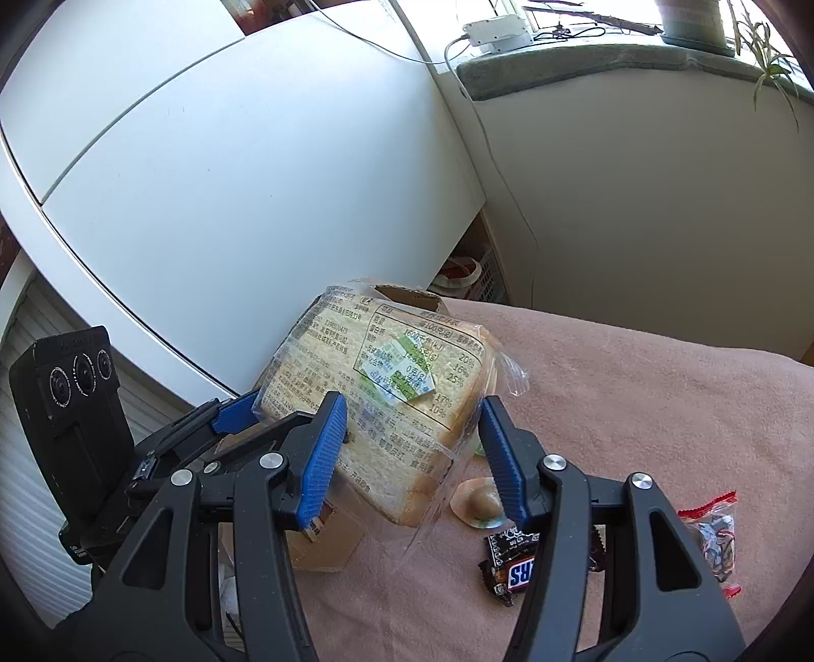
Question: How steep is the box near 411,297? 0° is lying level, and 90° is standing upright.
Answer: 0 deg

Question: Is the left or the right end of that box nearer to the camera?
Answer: right

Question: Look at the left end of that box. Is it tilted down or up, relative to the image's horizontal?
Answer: up

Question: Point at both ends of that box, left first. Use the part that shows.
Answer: 373,287 and 449,307

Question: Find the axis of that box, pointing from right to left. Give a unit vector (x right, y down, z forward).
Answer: [-0.71, -0.26, 0.65]

